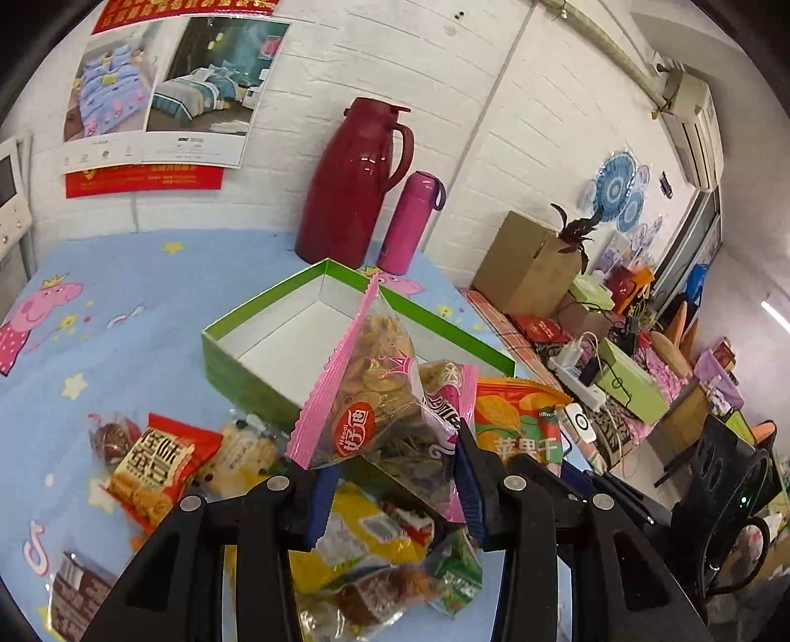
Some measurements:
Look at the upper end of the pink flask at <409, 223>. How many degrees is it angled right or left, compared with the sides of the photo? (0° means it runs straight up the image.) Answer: 24 degrees right
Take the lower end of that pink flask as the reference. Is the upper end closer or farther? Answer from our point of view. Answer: closer
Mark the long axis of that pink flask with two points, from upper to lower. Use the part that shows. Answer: <431, 174> and <387, 272>
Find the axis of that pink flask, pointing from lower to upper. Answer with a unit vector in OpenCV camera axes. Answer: [0.37, -0.75, -0.55]
